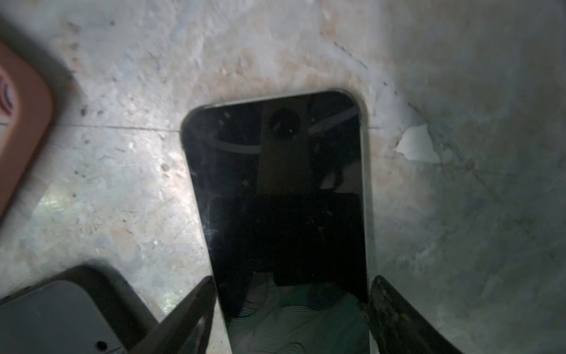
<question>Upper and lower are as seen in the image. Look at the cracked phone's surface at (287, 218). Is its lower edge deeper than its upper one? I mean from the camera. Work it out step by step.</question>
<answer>Normal (right, down, forward): (-0.04, 0.24, -0.97)
Result: Yep</answer>
